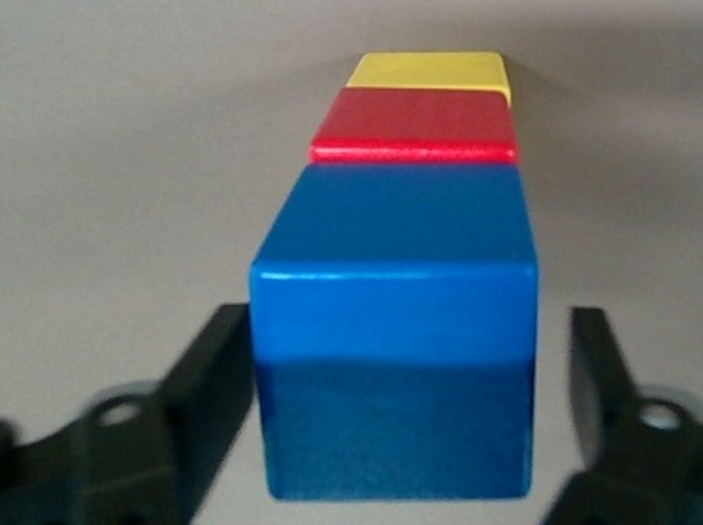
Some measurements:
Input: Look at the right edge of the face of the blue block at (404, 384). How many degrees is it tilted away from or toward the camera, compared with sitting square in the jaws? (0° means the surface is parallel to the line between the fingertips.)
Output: 0 deg
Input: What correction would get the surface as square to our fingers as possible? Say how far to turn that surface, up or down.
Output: turn it 6 deg up
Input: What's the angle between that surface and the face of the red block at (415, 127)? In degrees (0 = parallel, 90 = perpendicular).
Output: 88 deg
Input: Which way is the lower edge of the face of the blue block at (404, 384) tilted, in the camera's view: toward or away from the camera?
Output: away from the camera
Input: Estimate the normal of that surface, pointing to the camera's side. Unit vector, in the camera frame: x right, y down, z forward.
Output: (-0.13, 0.45, -0.88)
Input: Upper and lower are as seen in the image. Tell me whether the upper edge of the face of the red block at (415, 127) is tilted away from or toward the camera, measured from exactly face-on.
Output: away from the camera
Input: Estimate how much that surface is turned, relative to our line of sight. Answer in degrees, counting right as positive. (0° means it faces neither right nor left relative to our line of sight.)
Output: -1
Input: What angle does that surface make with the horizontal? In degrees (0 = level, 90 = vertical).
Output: 90 deg
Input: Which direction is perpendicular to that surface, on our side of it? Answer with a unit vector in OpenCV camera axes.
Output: (-0.04, -0.87, -0.48)
